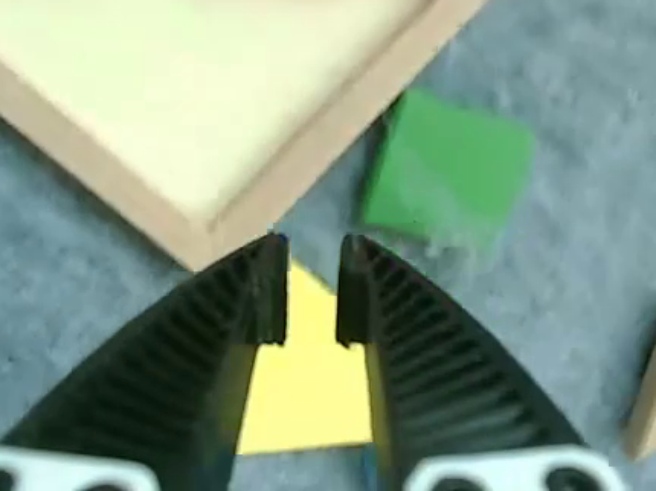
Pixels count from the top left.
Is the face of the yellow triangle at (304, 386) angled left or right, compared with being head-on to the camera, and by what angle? 8 deg right
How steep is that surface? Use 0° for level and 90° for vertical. 0 deg
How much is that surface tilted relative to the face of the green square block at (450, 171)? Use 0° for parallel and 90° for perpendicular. 2 deg
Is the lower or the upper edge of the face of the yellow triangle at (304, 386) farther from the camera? lower
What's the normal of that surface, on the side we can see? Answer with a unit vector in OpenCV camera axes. [0.16, 0.26, -0.95]
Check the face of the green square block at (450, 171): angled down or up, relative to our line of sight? down
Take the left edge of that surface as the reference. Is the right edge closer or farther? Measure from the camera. farther
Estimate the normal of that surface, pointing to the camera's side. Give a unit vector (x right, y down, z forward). [0.13, 0.26, -0.96]
